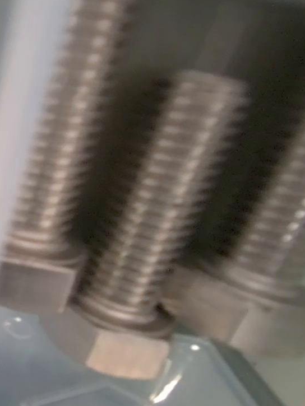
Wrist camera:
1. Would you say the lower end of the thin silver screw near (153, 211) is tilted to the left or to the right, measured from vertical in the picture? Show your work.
Ends: lower (104, 326); upper (213, 73)
Result: To the left
